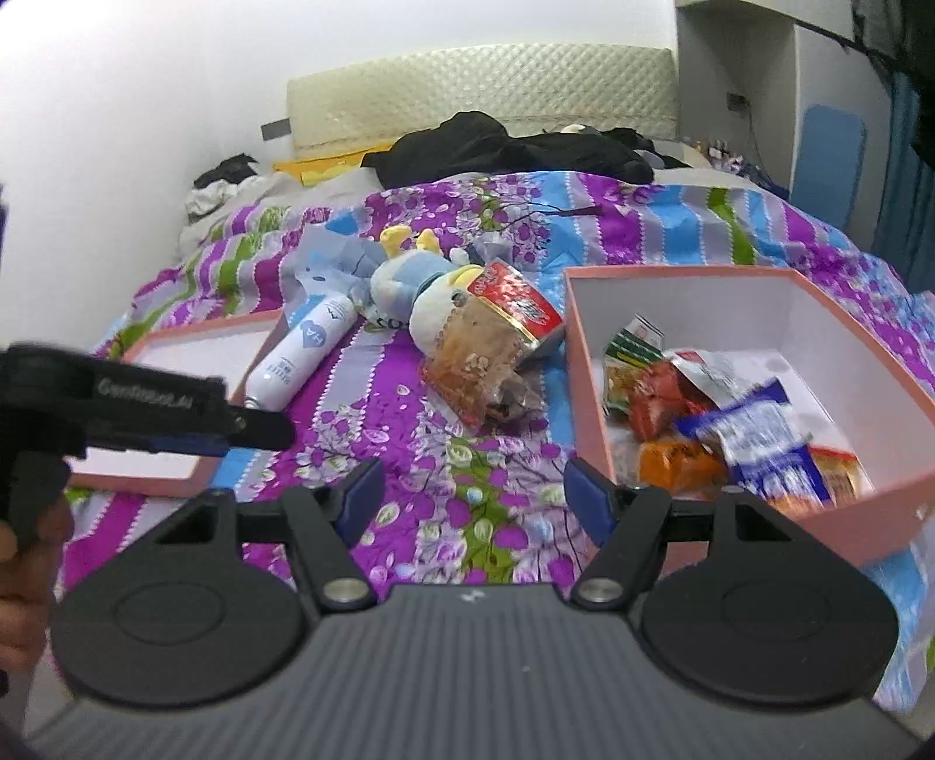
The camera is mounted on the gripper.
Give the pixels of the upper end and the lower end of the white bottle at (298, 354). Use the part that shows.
(349, 299) and (250, 411)
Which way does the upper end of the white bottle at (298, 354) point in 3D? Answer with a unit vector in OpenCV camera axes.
(0.28, -0.64, 0.72)
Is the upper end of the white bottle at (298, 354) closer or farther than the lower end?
Farther
